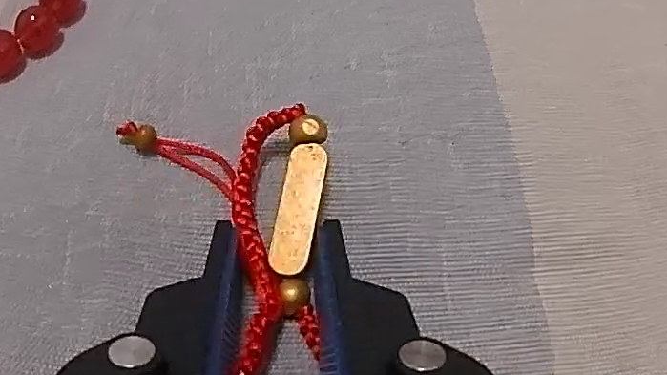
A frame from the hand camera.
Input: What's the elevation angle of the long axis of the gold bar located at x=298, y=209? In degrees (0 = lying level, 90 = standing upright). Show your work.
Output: Ends: upper x=312, y=142; lower x=284, y=276
Axis, lower to upper (right, down, forward): (0.15, -0.89, 0.43)
Up: (0.07, -0.51, -0.85)
Result: 6°
